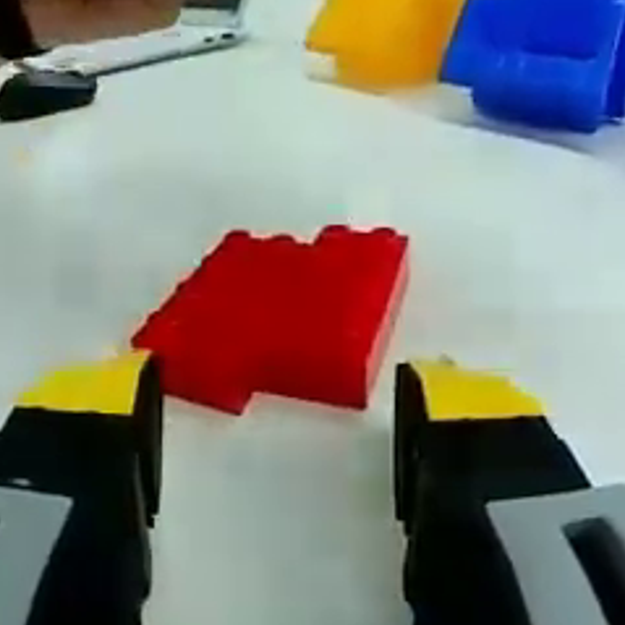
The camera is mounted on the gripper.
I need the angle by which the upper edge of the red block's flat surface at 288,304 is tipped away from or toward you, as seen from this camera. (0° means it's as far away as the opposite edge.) 49° away
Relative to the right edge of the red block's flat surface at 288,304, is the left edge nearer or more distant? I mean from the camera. More distant
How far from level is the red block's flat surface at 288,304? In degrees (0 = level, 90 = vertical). 4°
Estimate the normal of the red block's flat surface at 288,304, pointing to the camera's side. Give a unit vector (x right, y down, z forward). [-0.11, -0.74, -0.67]
